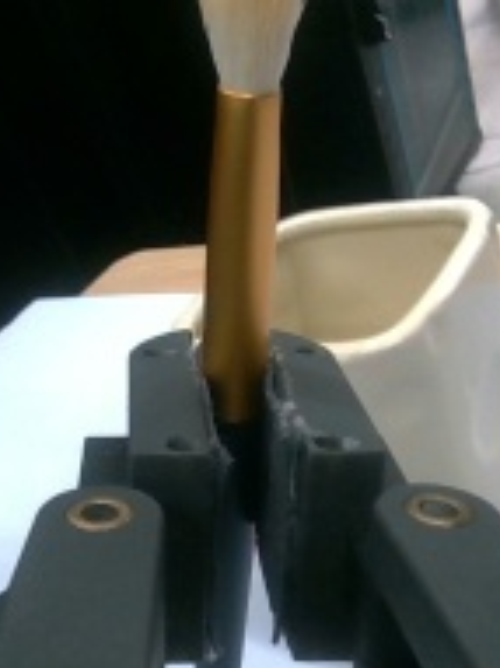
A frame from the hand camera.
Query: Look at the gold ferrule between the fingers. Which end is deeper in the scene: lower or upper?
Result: lower
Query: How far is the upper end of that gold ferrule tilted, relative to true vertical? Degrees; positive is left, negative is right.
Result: -25
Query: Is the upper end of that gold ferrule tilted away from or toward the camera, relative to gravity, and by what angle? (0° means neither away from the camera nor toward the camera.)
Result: away by 15 degrees
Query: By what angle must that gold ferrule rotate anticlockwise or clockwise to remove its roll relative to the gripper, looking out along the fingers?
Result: turn it anticlockwise by 1 degree
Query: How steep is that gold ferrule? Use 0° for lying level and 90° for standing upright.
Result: 62 degrees
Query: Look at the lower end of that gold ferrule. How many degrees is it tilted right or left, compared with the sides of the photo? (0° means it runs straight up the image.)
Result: left by 3 degrees
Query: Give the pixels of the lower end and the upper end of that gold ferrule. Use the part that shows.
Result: (231, 421) and (249, 93)
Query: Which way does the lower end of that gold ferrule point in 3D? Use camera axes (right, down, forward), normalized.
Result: [-0.05, 0.97, 0.22]
